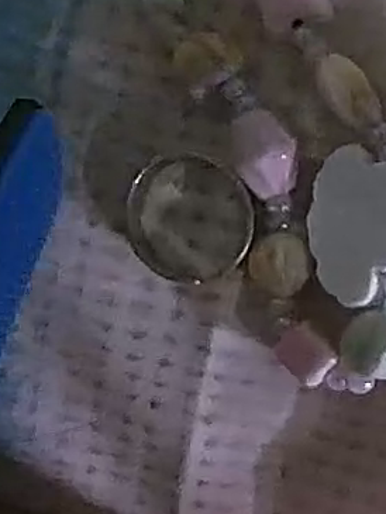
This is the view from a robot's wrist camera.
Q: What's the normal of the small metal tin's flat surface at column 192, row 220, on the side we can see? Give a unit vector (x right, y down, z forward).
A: x=-0.26, y=0.09, z=-0.96
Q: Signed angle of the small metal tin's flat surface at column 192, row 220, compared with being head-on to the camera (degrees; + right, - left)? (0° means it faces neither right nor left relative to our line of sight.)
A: -15
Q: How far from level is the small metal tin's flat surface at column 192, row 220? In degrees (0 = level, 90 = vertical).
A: 4 deg
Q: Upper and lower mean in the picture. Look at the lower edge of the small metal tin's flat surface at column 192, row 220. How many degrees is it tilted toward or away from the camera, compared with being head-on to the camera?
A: 3 deg away
